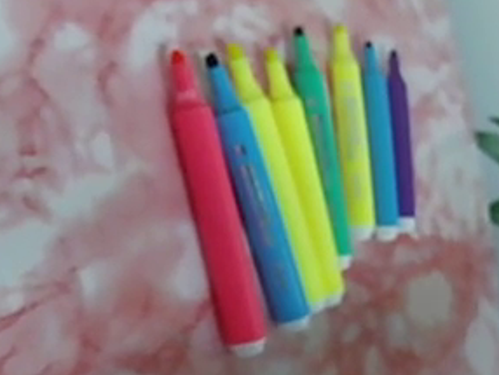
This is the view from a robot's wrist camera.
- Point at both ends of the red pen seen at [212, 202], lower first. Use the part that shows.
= [249, 355] and [173, 51]
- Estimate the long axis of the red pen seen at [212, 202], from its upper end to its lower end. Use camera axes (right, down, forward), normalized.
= [0.23, 0.97, 0.07]
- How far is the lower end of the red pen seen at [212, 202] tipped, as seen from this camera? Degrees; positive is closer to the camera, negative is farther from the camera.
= -5
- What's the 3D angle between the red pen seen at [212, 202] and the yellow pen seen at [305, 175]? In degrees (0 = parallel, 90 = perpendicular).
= 3°.
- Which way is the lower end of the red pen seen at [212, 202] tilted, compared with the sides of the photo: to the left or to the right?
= To the right.
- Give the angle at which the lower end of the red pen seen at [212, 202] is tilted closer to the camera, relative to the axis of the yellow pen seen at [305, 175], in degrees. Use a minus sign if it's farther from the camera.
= -3
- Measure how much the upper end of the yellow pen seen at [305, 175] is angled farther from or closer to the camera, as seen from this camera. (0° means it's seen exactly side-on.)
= Closer to the camera by 1°.
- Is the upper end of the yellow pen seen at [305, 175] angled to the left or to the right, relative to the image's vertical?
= To the left.
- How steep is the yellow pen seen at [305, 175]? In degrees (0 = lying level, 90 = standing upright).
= 2°.
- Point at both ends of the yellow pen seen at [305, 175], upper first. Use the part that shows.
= [269, 49] and [338, 303]
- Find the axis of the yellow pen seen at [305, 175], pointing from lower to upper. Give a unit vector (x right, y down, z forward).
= [-0.26, -0.97, -0.02]
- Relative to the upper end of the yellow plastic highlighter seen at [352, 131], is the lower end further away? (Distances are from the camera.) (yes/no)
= No.
